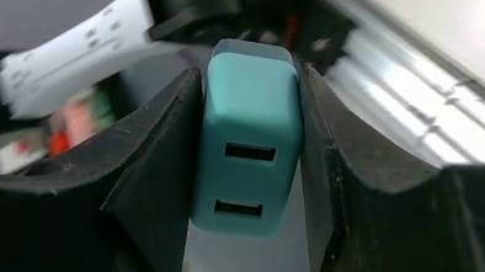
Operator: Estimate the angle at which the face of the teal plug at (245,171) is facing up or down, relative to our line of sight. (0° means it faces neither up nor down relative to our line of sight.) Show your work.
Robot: Normal (right, down, forward): (-0.03, 0.57, -0.82)
Result: 39° down
